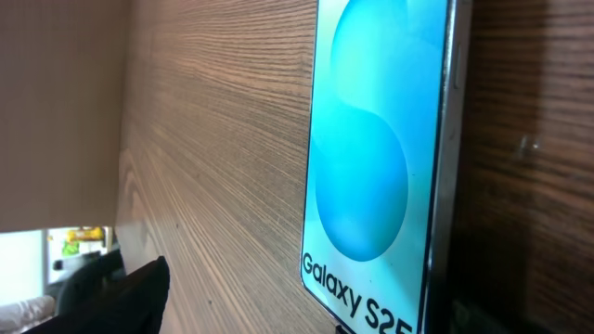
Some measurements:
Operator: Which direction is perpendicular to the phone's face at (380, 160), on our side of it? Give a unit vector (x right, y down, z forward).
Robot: (-0.84, 0.01, -0.55)
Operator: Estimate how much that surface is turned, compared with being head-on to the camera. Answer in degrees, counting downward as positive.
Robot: 0
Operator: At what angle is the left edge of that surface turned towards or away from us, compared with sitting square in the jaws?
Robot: Away by 57 degrees
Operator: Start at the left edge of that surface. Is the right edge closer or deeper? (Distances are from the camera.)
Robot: Closer
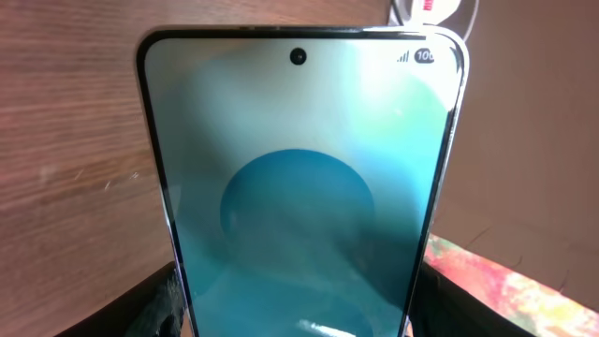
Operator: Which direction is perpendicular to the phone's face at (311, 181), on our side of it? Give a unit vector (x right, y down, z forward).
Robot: (-0.01, 0.40, -0.92)
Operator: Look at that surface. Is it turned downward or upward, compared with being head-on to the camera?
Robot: Down
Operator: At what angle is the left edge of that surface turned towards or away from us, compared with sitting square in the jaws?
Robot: 0 degrees
